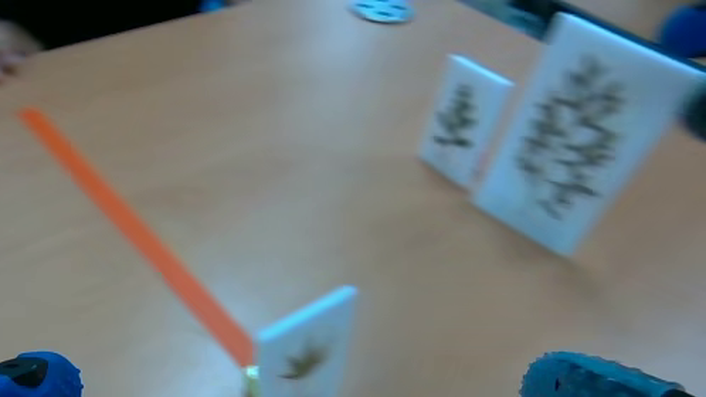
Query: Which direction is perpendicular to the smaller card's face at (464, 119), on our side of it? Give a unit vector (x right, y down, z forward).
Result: x=-0.67, y=0.33, z=-0.67
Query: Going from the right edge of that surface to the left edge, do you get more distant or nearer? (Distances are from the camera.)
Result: More distant.
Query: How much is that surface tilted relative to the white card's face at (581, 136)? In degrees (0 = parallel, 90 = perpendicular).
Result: 4°.
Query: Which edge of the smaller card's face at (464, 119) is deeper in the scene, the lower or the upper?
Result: Lower.
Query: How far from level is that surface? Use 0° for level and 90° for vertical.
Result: 88°.
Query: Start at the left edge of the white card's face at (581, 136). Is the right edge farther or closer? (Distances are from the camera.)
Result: Closer.
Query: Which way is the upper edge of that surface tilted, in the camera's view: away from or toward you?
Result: Toward.
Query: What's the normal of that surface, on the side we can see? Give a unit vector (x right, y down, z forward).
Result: x=-0.63, y=0.39, z=-0.67
